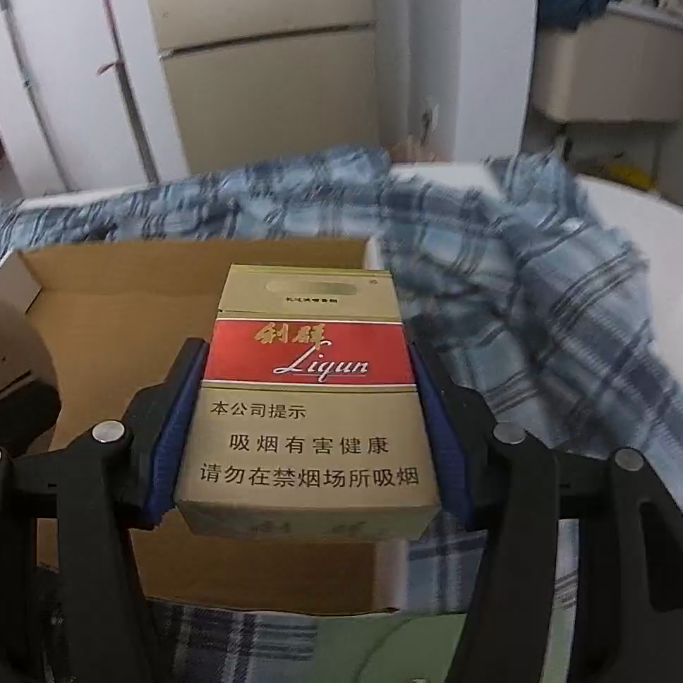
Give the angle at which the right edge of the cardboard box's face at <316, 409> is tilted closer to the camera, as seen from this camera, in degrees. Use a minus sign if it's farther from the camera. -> -3
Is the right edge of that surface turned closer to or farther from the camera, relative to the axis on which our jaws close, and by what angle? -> 1° farther
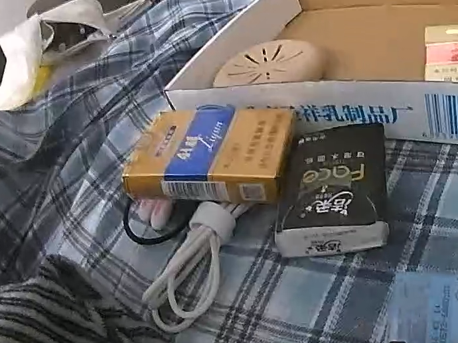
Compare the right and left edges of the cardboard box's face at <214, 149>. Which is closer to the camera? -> right
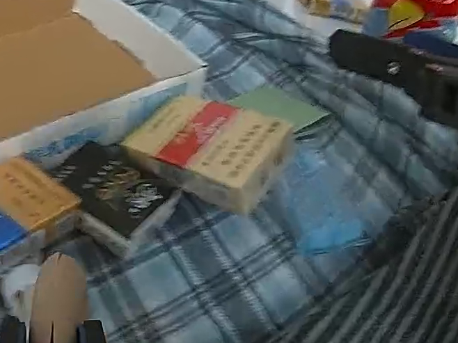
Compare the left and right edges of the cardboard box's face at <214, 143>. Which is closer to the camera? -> right
